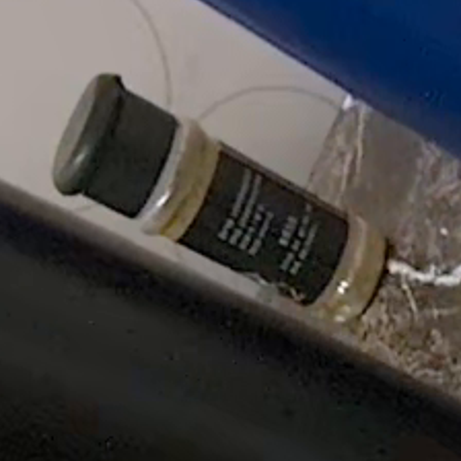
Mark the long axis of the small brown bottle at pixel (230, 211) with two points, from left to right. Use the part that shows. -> (68, 124) and (378, 290)
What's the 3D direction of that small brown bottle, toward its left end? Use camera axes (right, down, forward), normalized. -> [-0.87, -0.42, -0.26]
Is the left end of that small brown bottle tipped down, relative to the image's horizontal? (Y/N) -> N
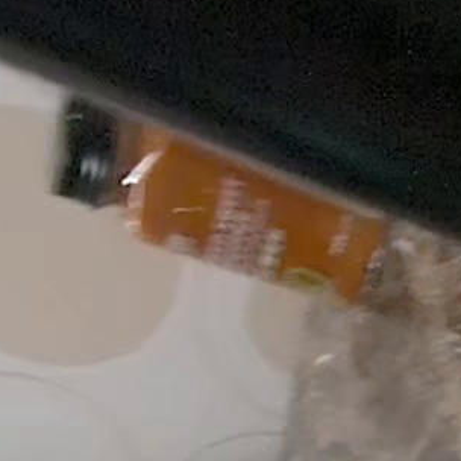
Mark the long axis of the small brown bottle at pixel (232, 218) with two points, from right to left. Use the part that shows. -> (383, 276) and (54, 150)
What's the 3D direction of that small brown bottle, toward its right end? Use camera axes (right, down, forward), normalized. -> [0.95, 0.27, 0.17]
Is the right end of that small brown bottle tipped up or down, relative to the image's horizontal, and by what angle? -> Down by 21°
